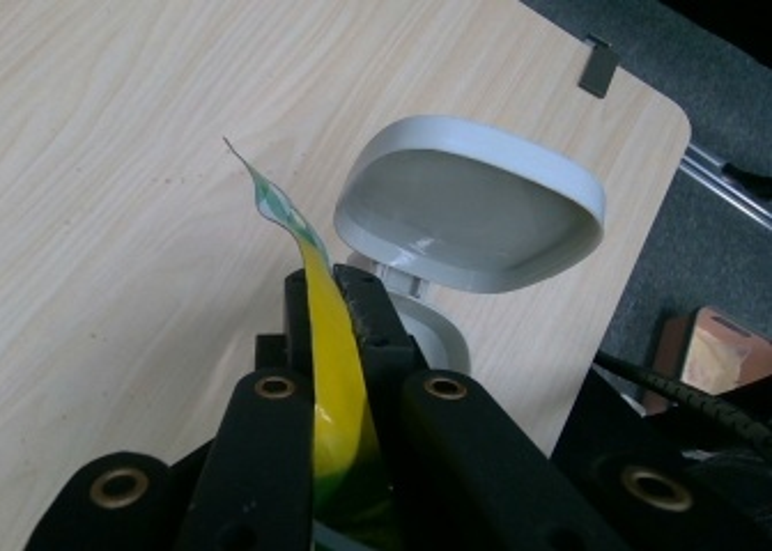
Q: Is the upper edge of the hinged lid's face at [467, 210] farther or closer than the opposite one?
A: Closer.
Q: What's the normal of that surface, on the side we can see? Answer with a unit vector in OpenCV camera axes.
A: x=-0.26, y=0.88, z=-0.41
